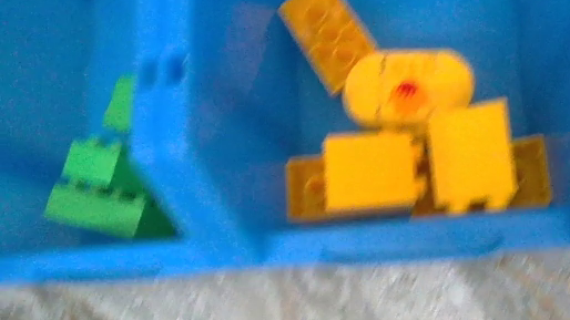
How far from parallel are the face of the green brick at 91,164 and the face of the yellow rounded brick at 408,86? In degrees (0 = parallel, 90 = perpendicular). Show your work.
Normal (right, down, forward): x=-0.35, y=-0.29, z=-0.89
Other normal: x=-0.35, y=-0.27, z=-0.89
Result: 1°.

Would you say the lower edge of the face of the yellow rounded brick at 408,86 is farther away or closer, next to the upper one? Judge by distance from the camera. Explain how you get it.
Normal (right, down, forward): x=-0.35, y=-0.27, z=-0.89
Result: Closer.

